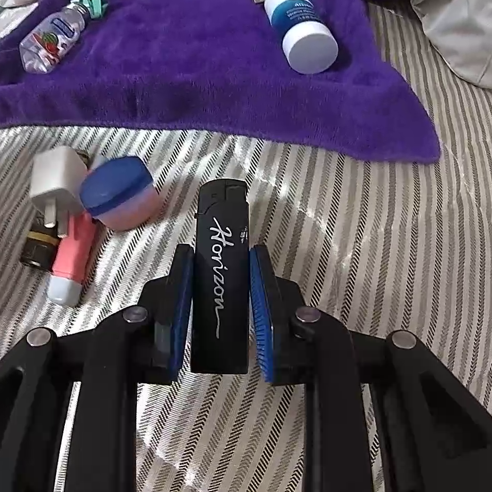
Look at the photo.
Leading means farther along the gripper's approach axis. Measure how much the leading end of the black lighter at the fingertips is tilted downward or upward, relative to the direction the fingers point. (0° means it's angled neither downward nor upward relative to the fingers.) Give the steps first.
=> Ends: upper (225, 179); lower (217, 373)
Axis, lower to upper (right, down, forward): x=0.01, y=-0.96, z=0.29
Fingers: x=-0.07, y=-0.47, z=0.88
Result: 45° up
